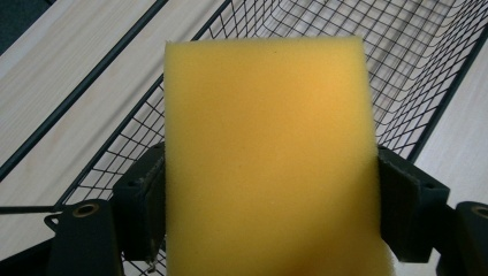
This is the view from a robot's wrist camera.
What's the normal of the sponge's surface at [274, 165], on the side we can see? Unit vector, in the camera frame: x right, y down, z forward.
[0.03, -0.07, -1.00]
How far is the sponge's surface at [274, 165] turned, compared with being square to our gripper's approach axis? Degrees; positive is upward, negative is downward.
22
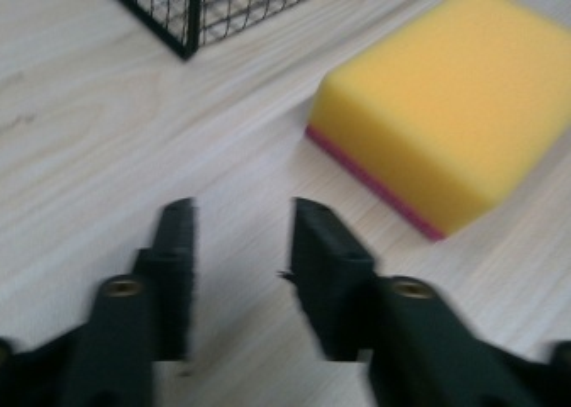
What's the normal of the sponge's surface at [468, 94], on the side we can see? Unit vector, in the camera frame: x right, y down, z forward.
[0.23, -0.48, -0.85]
